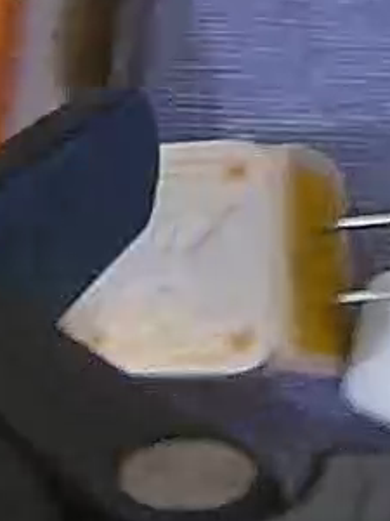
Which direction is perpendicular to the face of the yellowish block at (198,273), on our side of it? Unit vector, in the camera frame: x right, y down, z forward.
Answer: (-0.38, -0.11, -0.92)
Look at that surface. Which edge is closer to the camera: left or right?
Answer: Right.
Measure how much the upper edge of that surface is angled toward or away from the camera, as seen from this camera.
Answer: Away by 6 degrees.
